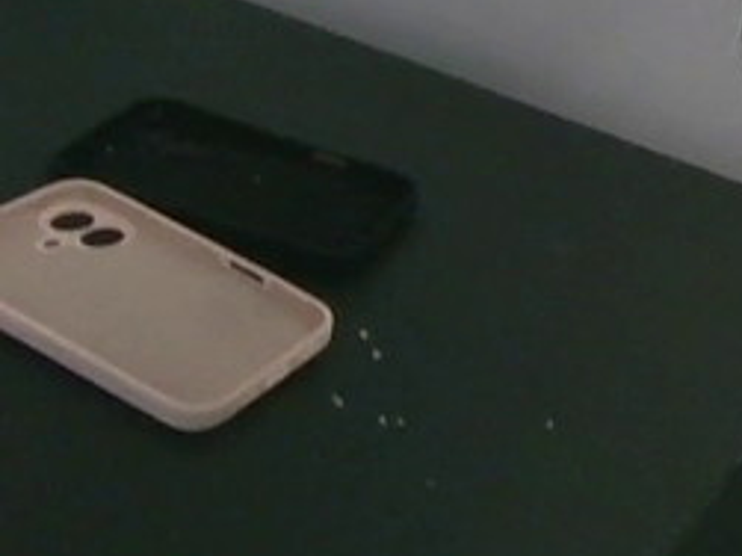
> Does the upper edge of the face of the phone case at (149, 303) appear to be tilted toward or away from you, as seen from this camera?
Away.
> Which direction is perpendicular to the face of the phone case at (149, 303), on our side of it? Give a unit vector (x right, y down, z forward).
(0.08, -0.75, -0.65)
